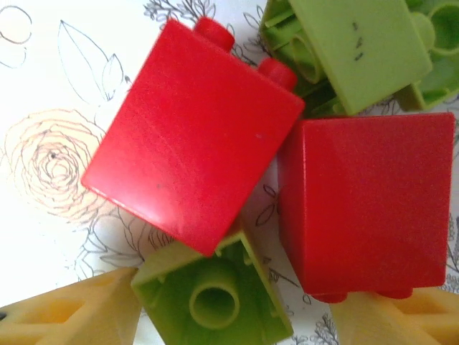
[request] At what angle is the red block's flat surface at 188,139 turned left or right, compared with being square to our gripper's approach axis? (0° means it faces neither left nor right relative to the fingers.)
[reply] 0 degrees
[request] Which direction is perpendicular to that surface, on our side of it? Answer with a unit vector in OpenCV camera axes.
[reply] x=0.00, y=0.13, z=-0.99
